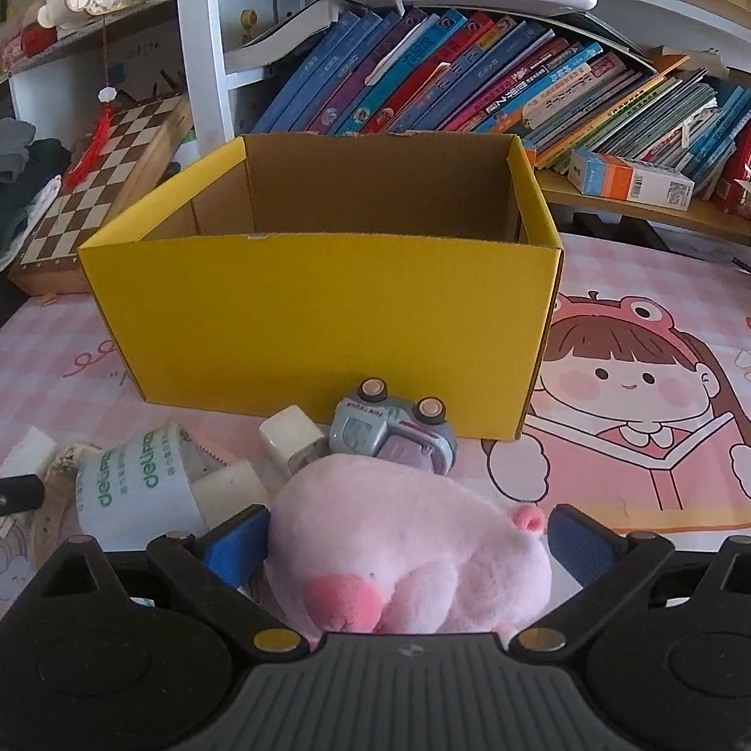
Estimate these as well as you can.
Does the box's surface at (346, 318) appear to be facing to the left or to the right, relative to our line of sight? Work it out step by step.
Normal (right, down, forward): (-0.17, 0.69, -0.71)
Result: To the left.
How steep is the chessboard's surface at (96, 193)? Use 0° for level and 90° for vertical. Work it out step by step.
Normal (right, down, forward): (-0.12, -0.37, -0.92)
Up: (-0.05, -0.73, -0.69)
Result: 25°.
